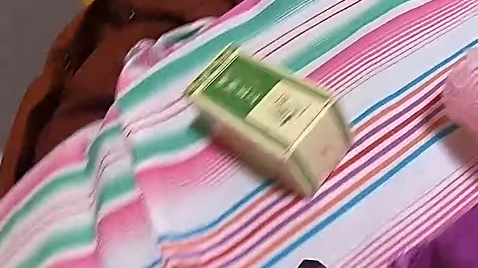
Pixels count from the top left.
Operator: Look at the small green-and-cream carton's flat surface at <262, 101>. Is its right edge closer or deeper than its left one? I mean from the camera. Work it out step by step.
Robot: Normal (right, down, forward): x=-0.45, y=-0.55, z=-0.70
Result: closer
